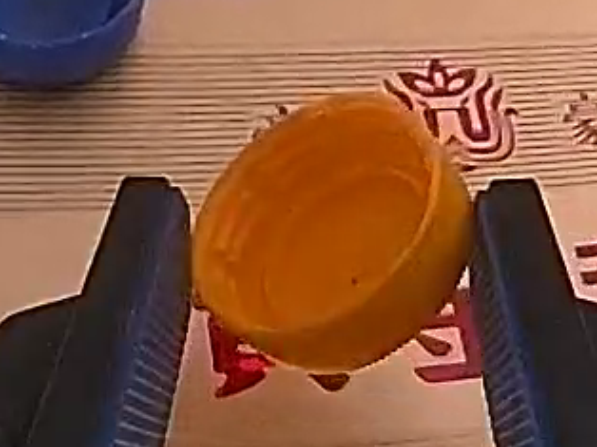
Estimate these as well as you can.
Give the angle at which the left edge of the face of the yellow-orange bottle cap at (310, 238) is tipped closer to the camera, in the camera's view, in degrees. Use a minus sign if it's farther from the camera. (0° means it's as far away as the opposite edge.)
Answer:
-10
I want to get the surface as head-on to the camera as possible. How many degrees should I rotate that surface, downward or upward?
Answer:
turn it downward by 16 degrees
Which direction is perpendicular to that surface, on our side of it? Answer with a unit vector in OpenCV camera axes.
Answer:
x=-0.18, y=-0.28, z=-0.94
